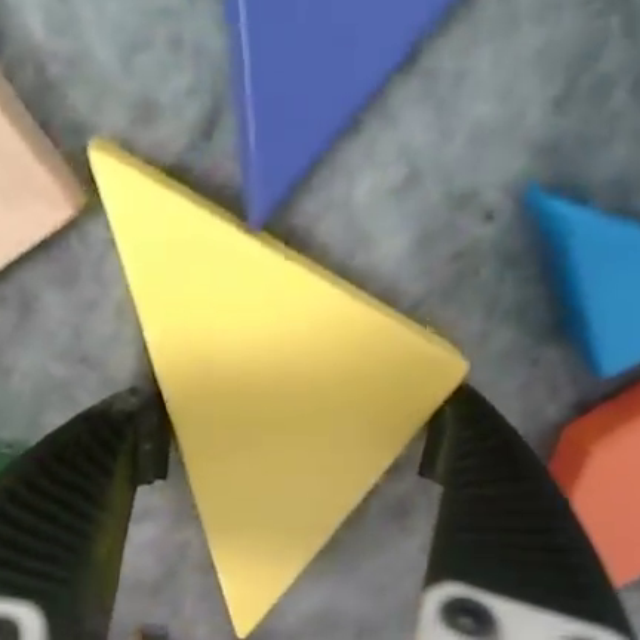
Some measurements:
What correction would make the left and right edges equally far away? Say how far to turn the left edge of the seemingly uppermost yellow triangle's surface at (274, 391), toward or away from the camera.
turn it away from the camera by 4°
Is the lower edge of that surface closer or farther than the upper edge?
farther
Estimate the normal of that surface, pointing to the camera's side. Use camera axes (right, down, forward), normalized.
(0.12, 0.41, -0.90)
